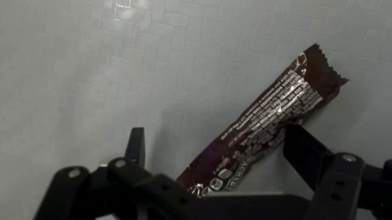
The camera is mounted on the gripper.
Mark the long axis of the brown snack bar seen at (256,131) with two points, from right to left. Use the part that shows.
(333,56) and (189,196)
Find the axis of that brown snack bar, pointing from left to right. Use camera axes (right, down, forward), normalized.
x=0.67, y=-0.73, z=-0.18
